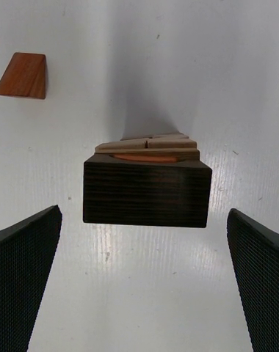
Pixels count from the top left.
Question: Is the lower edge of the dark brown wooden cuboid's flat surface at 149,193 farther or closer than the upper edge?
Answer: Farther

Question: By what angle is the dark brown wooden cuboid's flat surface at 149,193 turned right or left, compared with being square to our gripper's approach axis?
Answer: Right by 4 degrees

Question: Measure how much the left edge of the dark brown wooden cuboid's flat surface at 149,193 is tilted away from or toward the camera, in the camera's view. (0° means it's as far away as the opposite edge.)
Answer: Toward by 2 degrees

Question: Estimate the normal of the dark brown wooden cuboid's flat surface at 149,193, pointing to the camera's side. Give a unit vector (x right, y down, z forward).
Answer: x=0.00, y=0.19, z=-0.98

